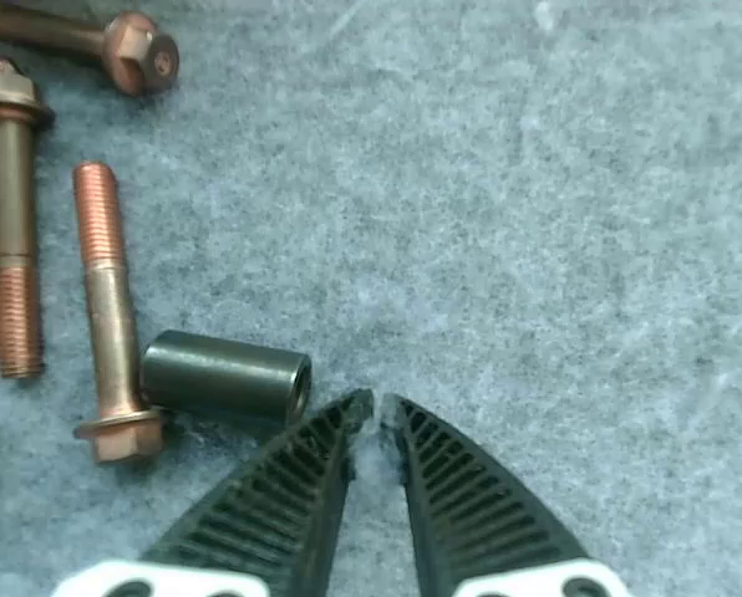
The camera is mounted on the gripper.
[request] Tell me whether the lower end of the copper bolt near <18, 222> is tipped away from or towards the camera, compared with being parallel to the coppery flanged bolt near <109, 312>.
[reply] Away
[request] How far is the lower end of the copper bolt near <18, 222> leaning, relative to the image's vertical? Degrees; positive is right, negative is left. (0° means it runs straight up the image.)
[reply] -1
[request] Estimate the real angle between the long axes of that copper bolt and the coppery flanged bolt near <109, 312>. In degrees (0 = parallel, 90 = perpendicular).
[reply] 14°
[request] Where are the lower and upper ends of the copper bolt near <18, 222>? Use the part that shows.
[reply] <18, 378> and <22, 61>
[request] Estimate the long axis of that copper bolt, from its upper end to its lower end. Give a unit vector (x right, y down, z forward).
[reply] (0.04, 1.00, -0.07)
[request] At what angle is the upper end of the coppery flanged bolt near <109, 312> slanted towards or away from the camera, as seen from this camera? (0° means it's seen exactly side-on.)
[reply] Away by 18°
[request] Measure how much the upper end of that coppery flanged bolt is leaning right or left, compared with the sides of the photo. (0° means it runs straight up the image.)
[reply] Left by 6°
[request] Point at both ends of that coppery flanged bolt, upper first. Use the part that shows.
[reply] <94, 162> and <125, 460>
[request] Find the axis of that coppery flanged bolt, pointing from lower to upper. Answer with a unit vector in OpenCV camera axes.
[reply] (-0.21, -0.95, 0.25)
